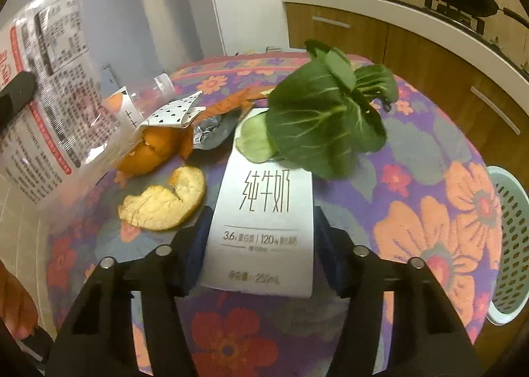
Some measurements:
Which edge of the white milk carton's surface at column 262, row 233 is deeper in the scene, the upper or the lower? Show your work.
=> Normal (right, down, forward): [-0.08, -0.53, -0.84]
Result: upper
